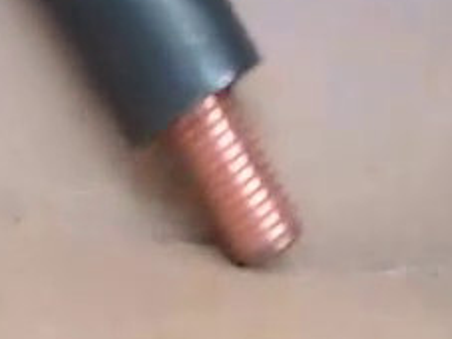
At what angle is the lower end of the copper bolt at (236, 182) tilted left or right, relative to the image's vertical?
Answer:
Right by 27 degrees.
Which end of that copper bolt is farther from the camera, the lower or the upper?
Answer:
Lower.
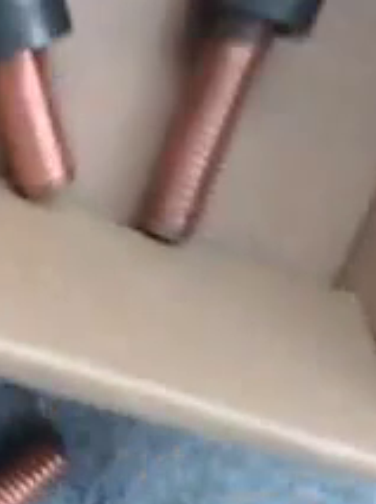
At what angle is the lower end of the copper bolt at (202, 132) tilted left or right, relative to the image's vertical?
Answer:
Left by 20 degrees.
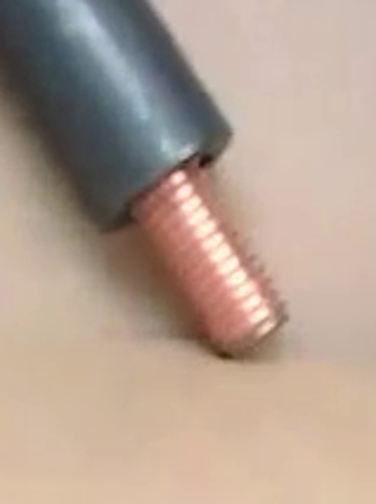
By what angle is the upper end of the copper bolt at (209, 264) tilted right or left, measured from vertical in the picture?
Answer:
Left by 34 degrees.
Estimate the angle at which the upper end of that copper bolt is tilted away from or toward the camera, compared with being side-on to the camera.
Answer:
Toward by 5 degrees.
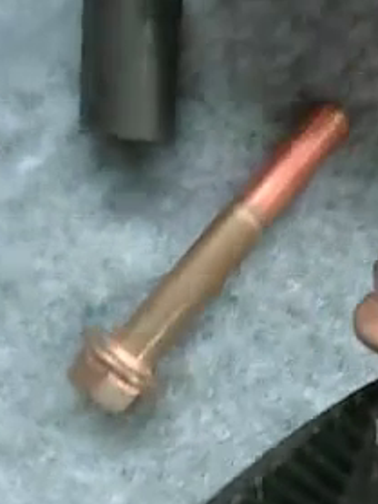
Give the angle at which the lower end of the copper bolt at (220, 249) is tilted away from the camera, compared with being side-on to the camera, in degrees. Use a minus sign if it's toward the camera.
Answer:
0
